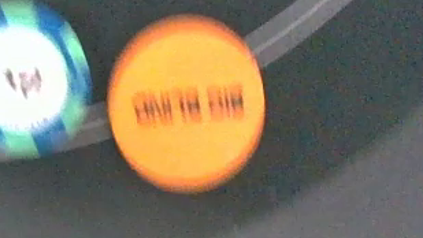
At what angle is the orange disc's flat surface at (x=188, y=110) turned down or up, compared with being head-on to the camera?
4° up
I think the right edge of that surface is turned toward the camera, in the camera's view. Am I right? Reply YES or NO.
NO
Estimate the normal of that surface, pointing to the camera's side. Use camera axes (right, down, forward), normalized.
[0.40, -0.05, -0.92]
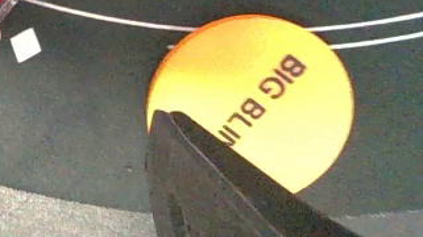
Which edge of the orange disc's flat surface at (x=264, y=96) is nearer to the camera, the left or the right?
left
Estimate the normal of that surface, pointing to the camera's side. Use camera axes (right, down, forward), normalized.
[0.30, 0.38, -0.87]
